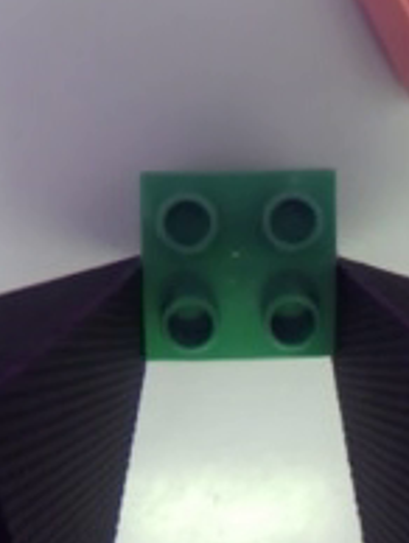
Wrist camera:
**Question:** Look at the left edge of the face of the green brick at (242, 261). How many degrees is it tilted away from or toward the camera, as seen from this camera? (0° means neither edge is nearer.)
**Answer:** Away from the camera by 2°

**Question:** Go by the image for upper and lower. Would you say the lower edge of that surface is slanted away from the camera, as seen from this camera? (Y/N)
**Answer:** Y

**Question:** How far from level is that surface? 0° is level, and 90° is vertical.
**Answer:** 6°

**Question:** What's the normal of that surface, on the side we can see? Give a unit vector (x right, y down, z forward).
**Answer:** (-0.09, 0.16, -0.98)

